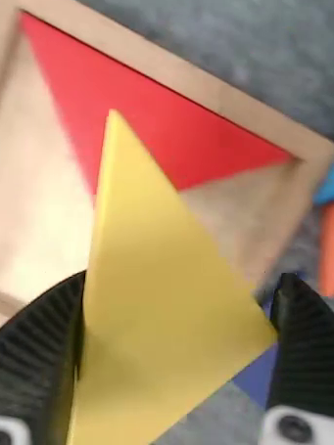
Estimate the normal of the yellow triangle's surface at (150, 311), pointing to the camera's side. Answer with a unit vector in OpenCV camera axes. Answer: [0.23, 0.42, -0.88]
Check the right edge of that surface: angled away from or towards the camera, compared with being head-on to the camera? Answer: Away.
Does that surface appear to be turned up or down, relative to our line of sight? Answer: Down.
